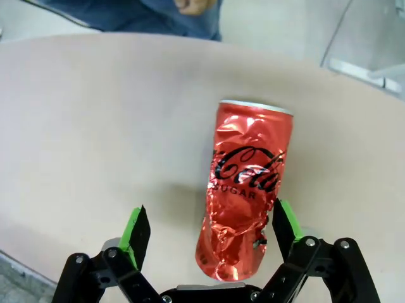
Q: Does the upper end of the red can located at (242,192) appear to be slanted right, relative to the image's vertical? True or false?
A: true
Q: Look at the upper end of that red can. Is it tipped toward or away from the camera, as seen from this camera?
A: toward
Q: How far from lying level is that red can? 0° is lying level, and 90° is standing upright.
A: 3°
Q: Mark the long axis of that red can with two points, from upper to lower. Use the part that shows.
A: (256,103) and (224,281)
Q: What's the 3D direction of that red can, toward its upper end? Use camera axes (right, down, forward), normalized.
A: (0.11, -0.97, -0.21)
